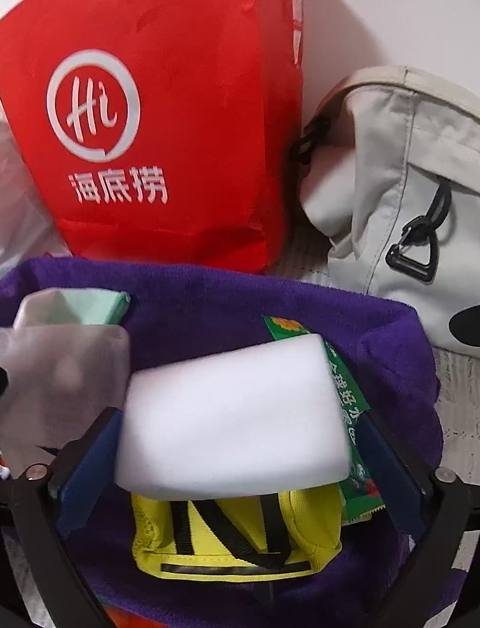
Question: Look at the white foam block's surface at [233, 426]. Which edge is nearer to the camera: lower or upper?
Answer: the lower edge

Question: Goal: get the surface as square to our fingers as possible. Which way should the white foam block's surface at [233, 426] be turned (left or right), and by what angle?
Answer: turn it right by 14°

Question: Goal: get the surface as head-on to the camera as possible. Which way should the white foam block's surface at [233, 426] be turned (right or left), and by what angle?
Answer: turn it right by 11°

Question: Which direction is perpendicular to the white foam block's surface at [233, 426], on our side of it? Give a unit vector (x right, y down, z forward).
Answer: x=-0.17, y=-0.53, z=-0.83

